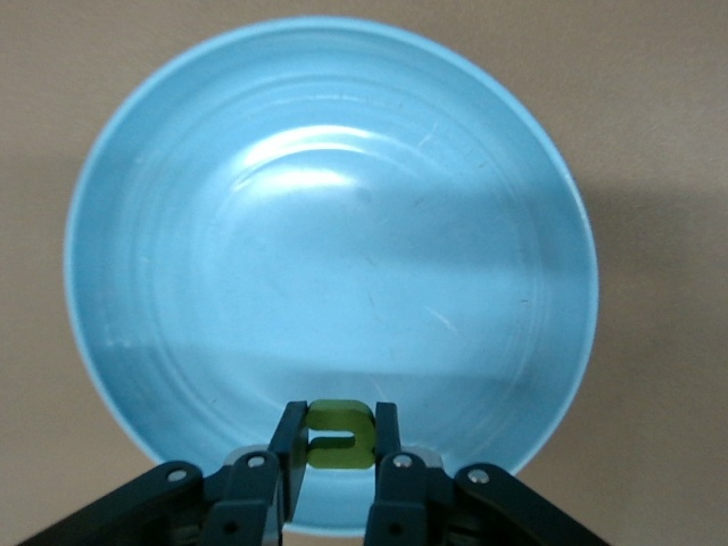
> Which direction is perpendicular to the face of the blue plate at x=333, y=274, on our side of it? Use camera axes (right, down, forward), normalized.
(-0.10, 0.23, -0.97)
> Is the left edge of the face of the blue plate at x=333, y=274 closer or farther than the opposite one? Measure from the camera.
Farther.
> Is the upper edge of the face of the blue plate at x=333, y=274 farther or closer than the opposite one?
Closer.
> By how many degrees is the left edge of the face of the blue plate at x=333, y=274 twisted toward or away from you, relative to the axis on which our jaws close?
Away from me by 5 degrees.
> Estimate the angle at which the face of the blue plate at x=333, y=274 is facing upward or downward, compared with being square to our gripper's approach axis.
Downward by 9 degrees.
